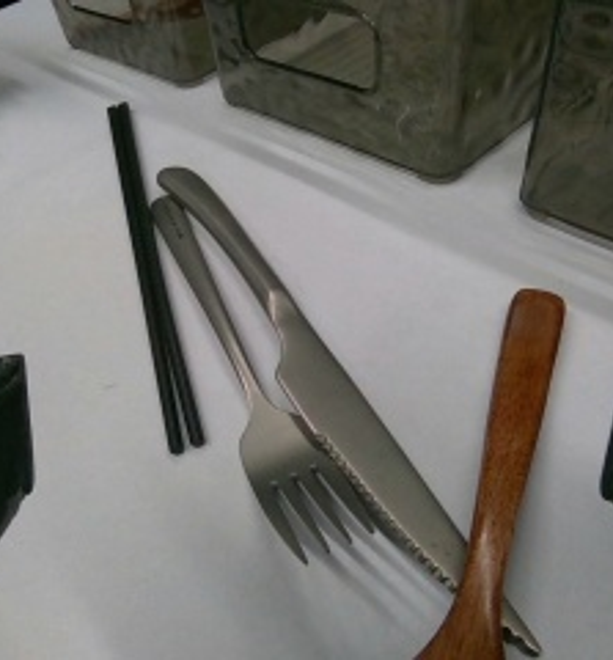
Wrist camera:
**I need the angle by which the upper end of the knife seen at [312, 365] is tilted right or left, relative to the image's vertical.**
32 degrees left

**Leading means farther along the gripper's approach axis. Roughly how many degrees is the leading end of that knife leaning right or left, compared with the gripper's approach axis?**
24 degrees left

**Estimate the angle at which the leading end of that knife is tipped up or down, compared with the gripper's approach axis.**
26 degrees up

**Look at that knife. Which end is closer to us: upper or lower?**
lower

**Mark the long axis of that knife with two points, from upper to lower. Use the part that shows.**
[180, 157] and [453, 590]

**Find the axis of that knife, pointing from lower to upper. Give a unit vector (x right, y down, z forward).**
(-0.42, -0.64, 0.64)

